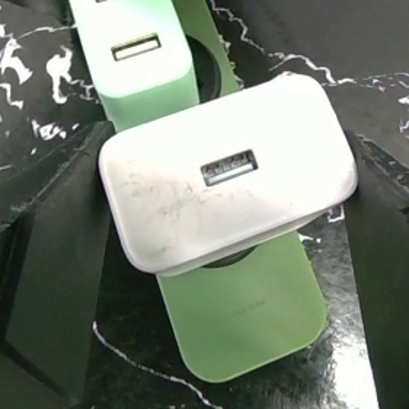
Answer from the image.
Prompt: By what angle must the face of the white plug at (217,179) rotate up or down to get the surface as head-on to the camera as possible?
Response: Turn it 9 degrees down.

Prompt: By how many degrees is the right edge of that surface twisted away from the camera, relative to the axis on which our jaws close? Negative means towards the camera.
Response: 4

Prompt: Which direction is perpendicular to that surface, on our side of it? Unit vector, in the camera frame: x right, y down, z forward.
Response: [0.01, -0.12, -0.99]

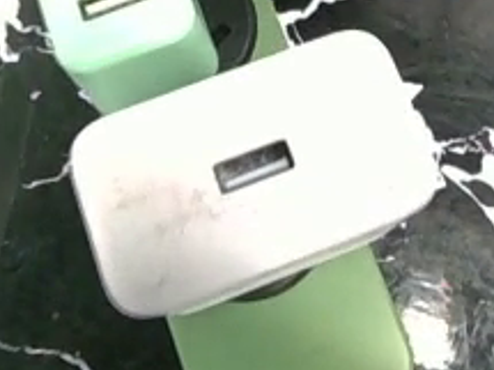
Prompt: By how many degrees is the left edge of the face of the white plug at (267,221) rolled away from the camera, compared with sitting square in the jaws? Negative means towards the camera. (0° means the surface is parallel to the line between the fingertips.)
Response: 2

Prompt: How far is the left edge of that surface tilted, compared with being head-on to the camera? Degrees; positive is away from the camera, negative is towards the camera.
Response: 3

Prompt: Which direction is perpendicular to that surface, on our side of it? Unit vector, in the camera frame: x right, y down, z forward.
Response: [-0.08, -0.04, -1.00]

